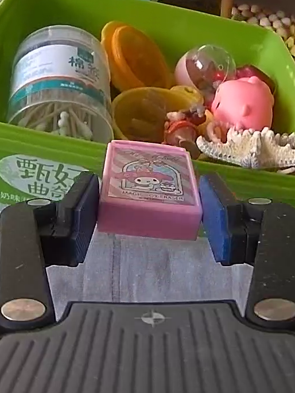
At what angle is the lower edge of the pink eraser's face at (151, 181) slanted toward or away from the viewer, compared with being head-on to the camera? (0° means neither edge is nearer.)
49 degrees toward
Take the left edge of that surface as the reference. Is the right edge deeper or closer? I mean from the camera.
Deeper
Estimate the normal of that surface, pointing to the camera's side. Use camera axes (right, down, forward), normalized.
[0.11, -0.73, -0.67]
